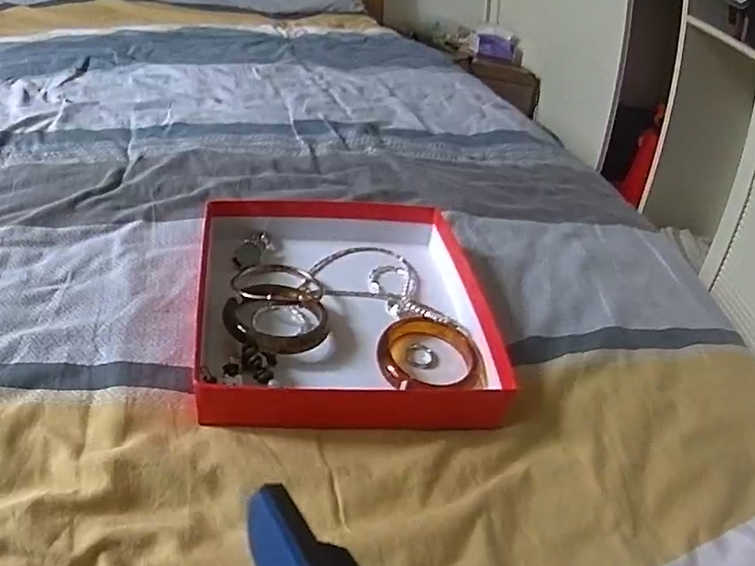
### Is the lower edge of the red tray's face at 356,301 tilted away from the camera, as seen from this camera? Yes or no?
no

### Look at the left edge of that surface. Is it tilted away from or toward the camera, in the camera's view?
toward

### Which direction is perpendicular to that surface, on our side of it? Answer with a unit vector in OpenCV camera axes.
(0.21, -0.78, -0.59)

